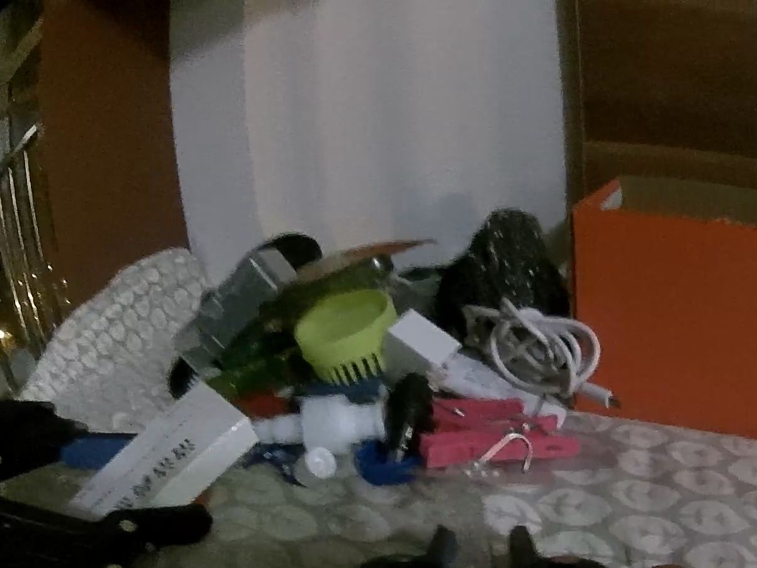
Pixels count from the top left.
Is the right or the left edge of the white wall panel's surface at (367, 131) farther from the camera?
Left

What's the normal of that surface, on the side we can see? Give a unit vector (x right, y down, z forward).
(-0.44, 0.28, -0.85)

